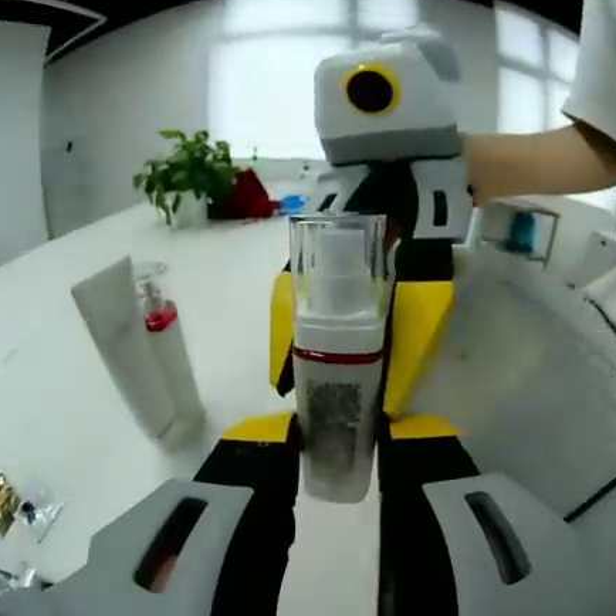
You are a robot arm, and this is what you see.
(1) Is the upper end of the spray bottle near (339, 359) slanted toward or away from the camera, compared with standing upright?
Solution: away
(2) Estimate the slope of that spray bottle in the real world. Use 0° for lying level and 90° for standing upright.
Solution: 72 deg
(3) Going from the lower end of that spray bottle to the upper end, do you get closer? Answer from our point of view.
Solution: yes
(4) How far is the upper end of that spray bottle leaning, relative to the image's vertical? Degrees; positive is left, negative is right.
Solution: 1
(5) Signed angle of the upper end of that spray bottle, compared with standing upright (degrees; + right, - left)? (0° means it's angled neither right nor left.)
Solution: -7
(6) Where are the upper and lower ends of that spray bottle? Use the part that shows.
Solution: (333, 215) and (341, 502)
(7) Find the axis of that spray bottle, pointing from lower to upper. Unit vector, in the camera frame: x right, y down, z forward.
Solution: [-0.05, -0.98, -0.20]
